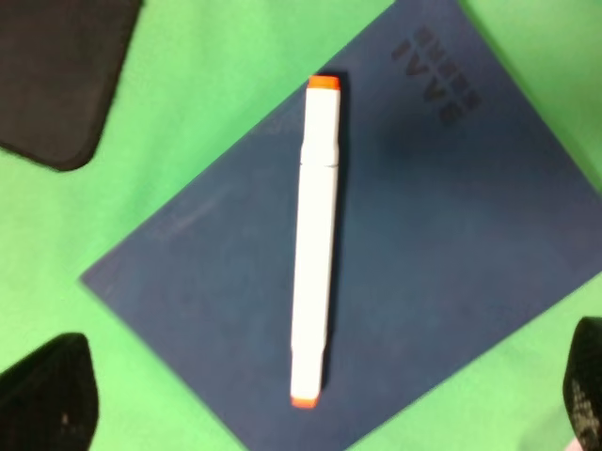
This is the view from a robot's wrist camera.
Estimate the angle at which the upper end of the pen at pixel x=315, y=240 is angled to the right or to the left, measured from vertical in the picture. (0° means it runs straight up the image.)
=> 4° to the right
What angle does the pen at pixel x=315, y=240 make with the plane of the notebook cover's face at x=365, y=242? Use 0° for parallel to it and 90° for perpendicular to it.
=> 0°
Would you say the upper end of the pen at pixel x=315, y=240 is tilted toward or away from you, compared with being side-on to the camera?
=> toward me
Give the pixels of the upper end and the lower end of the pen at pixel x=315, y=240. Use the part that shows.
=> x=325, y=75 and x=304, y=408
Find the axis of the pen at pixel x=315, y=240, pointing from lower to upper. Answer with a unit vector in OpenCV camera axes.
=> (0.05, -0.97, -0.23)
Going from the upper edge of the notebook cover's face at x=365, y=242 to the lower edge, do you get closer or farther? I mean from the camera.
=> farther
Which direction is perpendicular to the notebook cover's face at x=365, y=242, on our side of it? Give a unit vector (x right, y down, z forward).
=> (-0.06, 0.23, -0.97)
